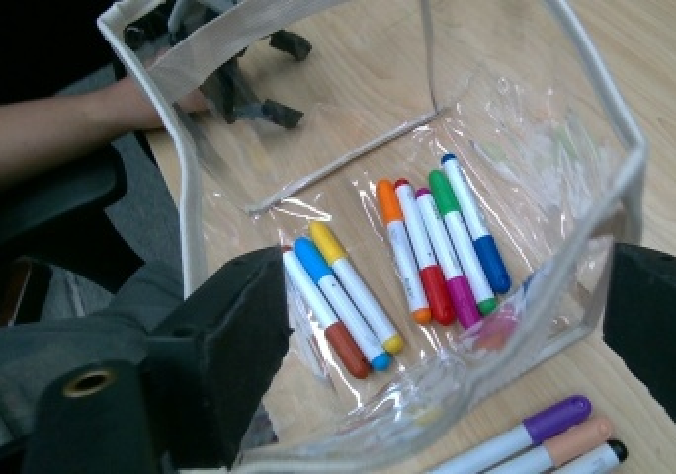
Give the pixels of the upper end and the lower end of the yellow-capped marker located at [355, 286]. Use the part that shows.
[313, 222] and [398, 351]
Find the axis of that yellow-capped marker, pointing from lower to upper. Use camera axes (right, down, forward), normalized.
(-0.48, -0.72, 0.50)
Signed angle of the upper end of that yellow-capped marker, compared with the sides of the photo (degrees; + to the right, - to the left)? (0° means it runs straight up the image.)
-33
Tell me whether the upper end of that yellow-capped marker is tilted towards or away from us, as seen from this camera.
away from us
